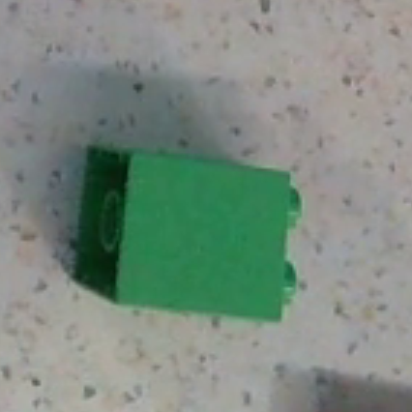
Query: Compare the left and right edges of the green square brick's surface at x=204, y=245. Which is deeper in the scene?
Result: The right edge.
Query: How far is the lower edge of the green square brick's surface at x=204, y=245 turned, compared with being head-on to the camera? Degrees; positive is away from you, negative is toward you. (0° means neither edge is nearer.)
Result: 6
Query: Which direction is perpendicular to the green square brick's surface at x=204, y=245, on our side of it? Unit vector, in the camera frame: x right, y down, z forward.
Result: [0.37, 0.06, -0.93]
